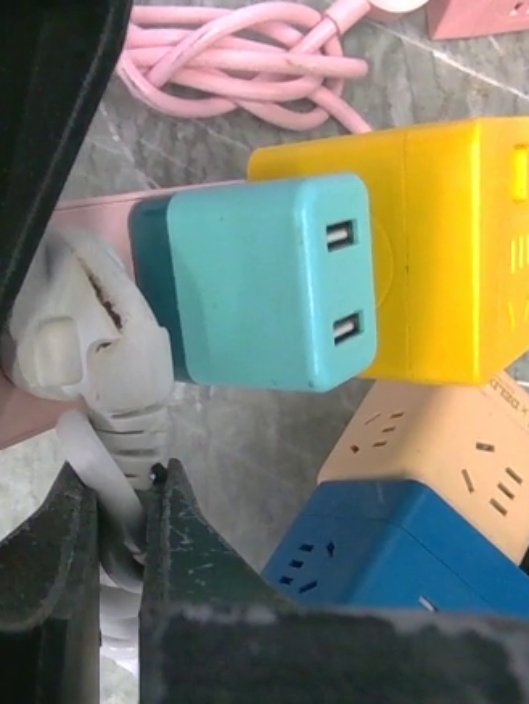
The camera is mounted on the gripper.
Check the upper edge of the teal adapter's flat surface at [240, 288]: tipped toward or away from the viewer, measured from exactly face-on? Toward
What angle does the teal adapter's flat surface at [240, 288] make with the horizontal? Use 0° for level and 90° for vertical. 39 deg
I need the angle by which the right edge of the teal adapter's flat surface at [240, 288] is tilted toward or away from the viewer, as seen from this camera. 35 deg toward
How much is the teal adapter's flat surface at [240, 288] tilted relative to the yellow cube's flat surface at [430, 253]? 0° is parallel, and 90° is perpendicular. 1 deg
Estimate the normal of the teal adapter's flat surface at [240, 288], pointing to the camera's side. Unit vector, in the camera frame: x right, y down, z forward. x=-0.55, y=0.23, z=-0.81
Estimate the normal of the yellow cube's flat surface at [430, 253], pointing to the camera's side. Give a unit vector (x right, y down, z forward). x=-0.53, y=0.22, z=-0.82
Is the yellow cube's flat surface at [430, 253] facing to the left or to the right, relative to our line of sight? Left
